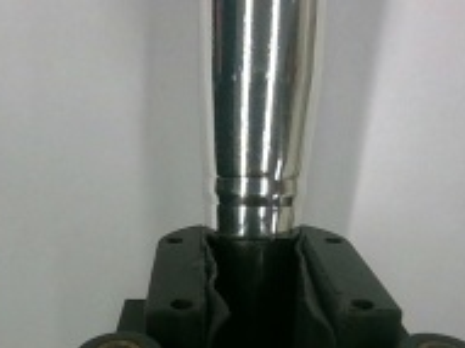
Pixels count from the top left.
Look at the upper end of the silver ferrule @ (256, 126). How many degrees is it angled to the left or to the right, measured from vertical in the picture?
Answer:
4° to the right.
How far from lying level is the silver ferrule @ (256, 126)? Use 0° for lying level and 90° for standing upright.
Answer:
4°.
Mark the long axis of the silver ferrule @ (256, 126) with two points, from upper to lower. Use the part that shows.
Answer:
(264, 0) and (249, 237)
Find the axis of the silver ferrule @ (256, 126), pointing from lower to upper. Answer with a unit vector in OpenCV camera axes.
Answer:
(0.05, -1.00, -0.05)
